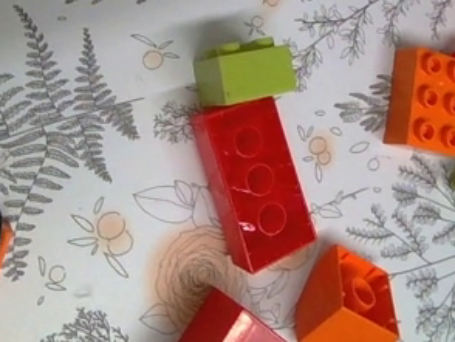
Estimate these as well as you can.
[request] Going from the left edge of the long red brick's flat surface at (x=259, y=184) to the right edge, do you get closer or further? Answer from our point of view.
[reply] further
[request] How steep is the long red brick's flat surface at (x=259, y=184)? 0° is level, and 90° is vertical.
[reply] 1°
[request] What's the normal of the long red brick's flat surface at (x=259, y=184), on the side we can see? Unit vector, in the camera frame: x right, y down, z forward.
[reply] [0.35, 0.09, -0.93]
